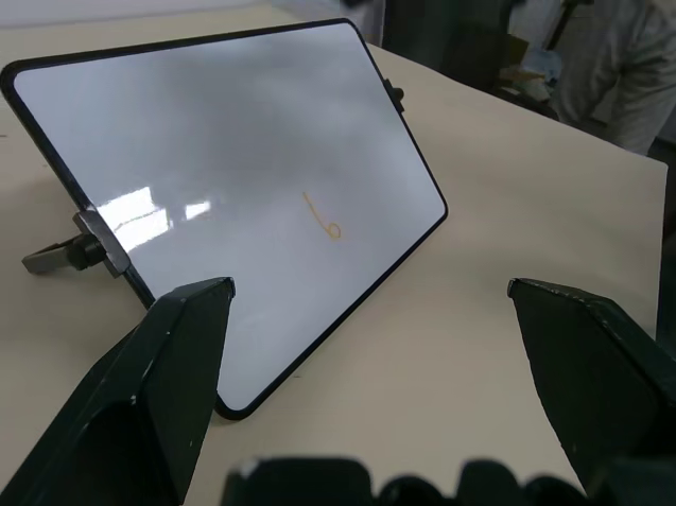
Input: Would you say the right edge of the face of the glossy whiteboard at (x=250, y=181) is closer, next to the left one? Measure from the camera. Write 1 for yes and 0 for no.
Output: 0
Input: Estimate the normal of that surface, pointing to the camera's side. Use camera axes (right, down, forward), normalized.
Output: (0.64, -0.21, -0.74)
